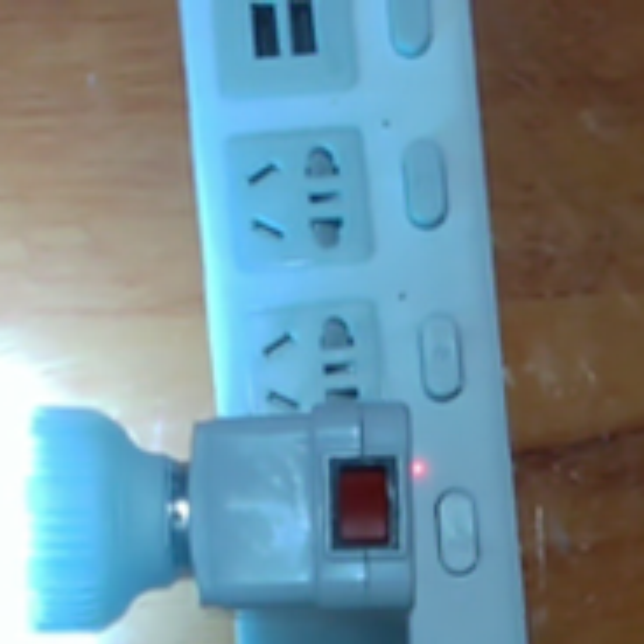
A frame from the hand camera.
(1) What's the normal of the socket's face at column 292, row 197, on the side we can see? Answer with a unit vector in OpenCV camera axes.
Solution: [0.00, -0.24, -0.97]
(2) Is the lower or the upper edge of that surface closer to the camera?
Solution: Lower.
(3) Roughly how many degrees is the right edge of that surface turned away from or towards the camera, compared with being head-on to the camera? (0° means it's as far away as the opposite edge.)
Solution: Towards by 1°.
